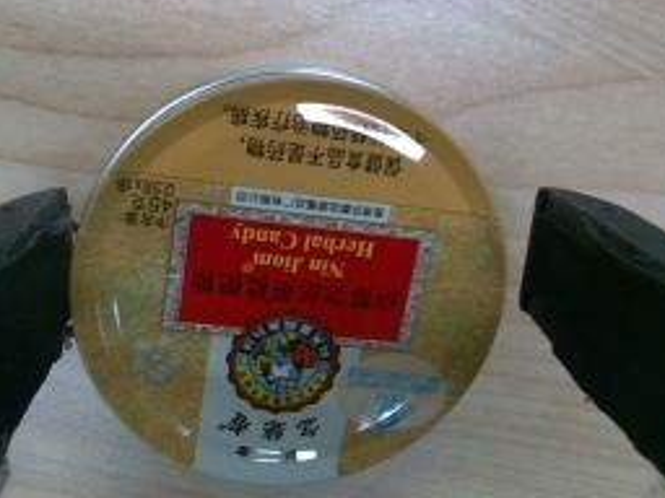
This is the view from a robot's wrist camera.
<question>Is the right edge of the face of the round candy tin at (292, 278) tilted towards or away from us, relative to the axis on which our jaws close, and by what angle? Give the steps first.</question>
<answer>Normal (right, down, forward): (0.21, 0.33, -0.92)
Line between the fingertips: (0.99, 0.00, 0.14)
Result: 4° away.</answer>
